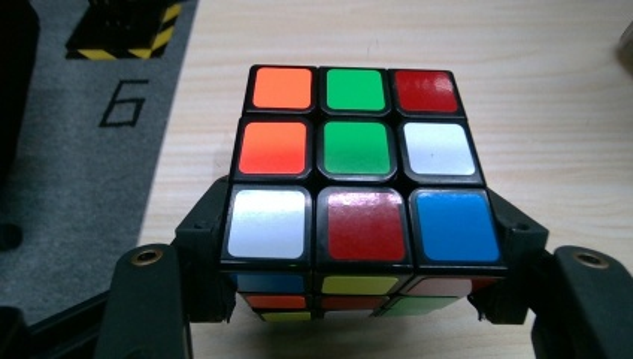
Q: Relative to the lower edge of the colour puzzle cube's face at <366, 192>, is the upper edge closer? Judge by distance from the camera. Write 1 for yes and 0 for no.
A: 0
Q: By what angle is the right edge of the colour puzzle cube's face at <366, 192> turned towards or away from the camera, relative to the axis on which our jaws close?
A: 1° away
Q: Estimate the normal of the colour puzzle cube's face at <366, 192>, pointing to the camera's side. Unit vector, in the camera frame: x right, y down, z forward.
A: [0.01, -0.48, -0.88]
